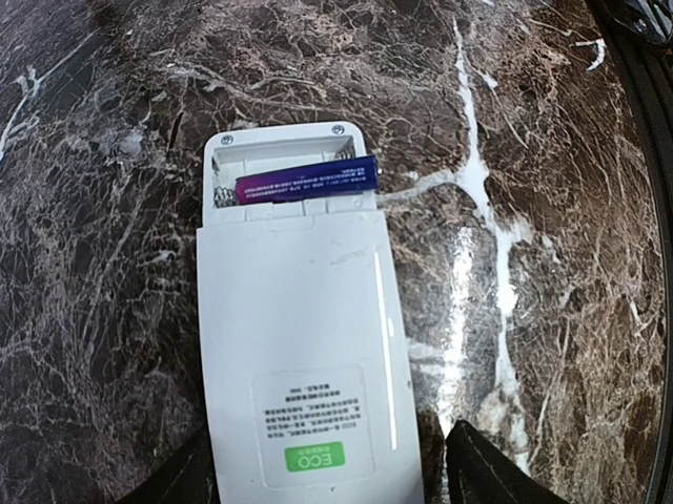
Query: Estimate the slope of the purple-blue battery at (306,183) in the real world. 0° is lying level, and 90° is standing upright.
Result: 11 degrees
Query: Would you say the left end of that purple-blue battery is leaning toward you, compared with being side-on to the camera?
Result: no
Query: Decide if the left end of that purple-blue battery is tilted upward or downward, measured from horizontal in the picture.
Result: down
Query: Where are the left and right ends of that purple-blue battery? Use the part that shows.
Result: (235,195) and (378,173)
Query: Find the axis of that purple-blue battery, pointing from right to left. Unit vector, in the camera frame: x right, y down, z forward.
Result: (-0.99, 0.13, 0.08)
